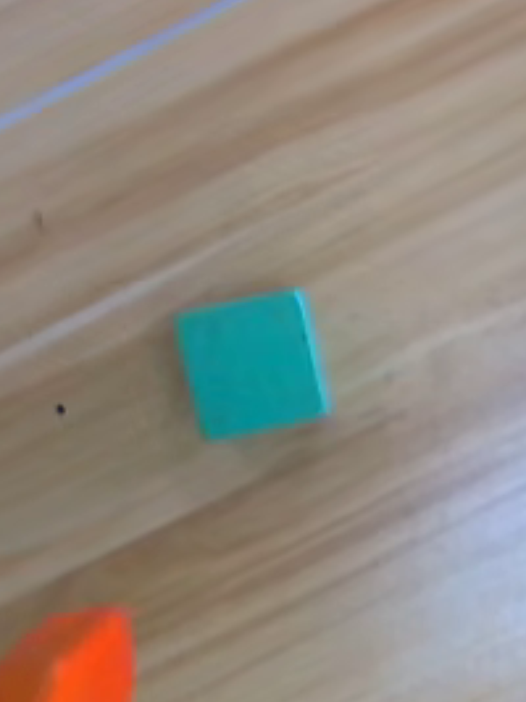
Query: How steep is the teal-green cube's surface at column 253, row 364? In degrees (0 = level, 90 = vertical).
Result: 1°
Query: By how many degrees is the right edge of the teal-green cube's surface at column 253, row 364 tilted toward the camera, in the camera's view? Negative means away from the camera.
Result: 6
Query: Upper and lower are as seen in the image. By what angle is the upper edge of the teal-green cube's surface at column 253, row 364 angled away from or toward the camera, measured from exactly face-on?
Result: 0°
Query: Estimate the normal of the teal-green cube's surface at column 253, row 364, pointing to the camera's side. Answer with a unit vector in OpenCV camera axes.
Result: x=-0.10, y=-0.02, z=-1.00
